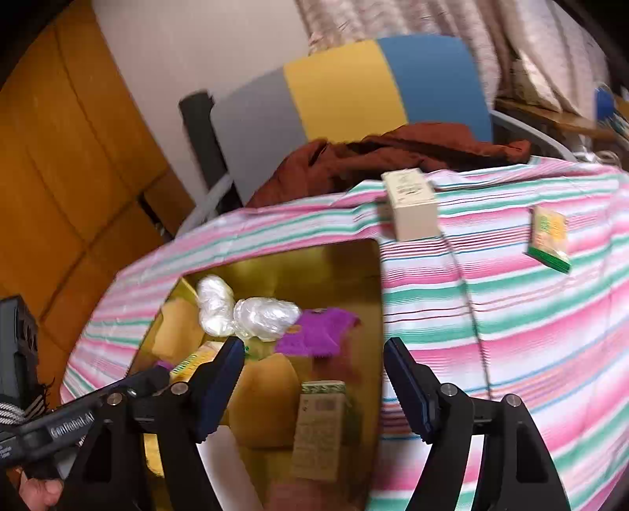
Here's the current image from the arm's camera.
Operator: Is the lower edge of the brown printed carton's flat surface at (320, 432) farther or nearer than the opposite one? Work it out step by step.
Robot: Normal (right, down, forward): [-0.32, -0.74, -0.59]
Result: Nearer.
